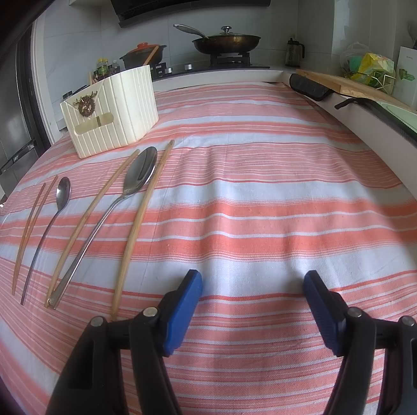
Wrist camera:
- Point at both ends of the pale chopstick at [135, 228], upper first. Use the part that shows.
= [174, 140] and [113, 321]
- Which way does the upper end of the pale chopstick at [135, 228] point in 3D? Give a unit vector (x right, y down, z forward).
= x=0.07, y=-0.71, z=0.70
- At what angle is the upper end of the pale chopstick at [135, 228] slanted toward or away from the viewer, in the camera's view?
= 44° away from the viewer.
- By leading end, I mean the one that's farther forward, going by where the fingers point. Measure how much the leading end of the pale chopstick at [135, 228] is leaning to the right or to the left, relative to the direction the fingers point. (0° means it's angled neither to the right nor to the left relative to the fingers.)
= 6° to the left.
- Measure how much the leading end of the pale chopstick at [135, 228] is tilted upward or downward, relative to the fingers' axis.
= 34° upward.
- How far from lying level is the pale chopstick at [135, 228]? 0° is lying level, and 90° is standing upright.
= 0°.
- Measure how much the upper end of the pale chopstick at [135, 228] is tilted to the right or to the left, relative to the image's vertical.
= 18° to the right.
